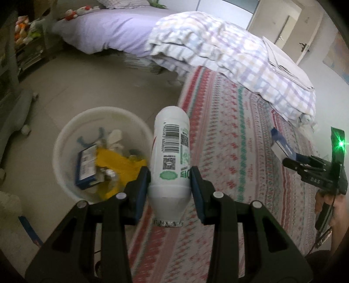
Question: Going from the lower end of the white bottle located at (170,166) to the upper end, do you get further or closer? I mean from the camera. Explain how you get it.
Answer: Ends: upper (173,106); lower (166,226)
Axis, lower to upper (right, down, forward): x=0.03, y=-0.88, z=0.47
Result: Further

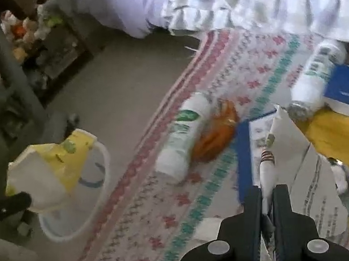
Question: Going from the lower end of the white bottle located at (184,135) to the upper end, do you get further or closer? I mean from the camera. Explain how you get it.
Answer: Ends: upper (204,92); lower (165,178)
Axis, lower to upper (right, down, forward): x=0.39, y=-0.82, z=0.41
Result: Further

